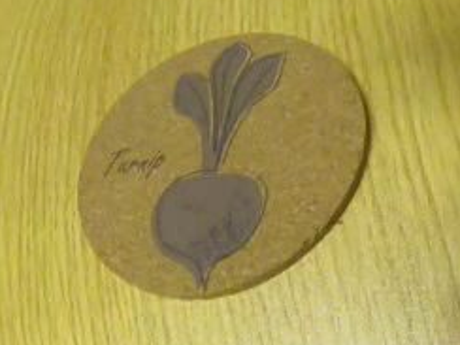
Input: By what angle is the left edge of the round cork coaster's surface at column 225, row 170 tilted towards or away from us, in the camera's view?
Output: away by 25 degrees
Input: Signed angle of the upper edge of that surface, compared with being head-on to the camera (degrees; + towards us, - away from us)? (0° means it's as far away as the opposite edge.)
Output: -24
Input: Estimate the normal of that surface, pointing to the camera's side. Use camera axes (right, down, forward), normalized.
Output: [-0.38, -0.38, -0.85]
